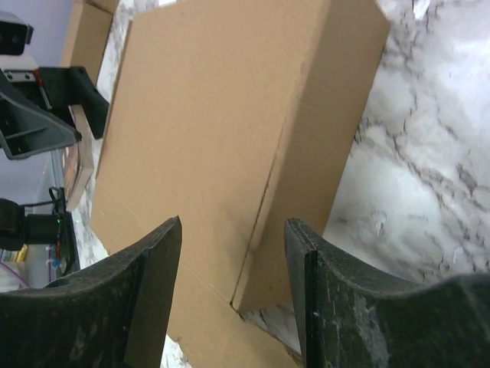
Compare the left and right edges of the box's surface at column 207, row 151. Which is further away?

Left.

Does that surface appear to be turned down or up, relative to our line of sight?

Up.

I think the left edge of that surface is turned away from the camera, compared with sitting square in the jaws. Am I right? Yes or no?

Yes.

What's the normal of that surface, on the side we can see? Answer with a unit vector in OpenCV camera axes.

[-0.71, -0.09, -0.70]

